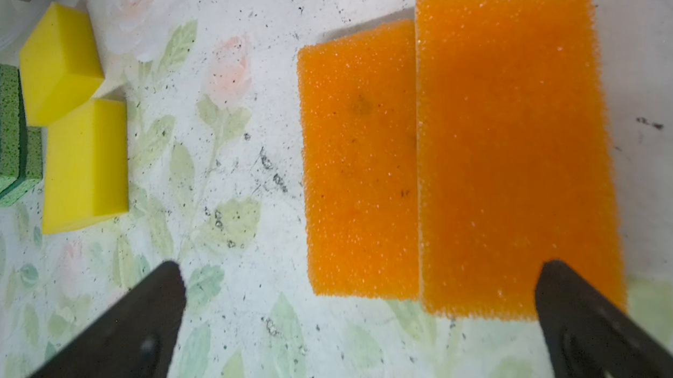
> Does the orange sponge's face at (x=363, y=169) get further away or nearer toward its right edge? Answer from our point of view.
Nearer.
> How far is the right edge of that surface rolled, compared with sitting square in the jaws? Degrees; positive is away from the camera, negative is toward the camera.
-27
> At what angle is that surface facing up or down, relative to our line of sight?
Down by 3°.
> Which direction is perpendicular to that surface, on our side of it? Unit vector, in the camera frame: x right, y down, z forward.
(-0.51, 0.08, -0.86)
